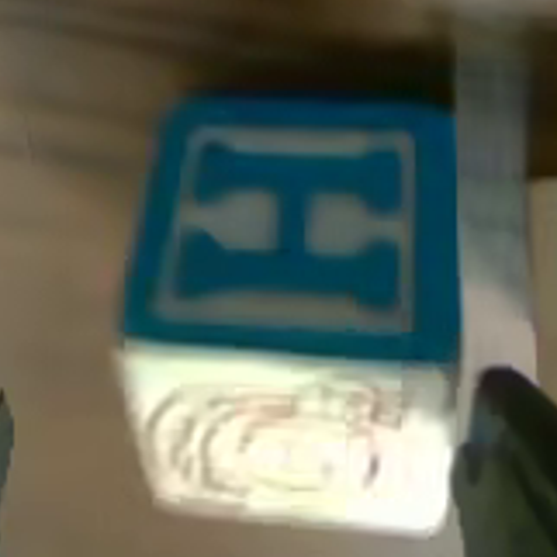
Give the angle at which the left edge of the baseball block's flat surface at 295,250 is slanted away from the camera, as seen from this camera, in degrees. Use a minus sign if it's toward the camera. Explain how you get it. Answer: Normal (right, down, forward): (-0.07, -0.52, -0.85)
Result: 4
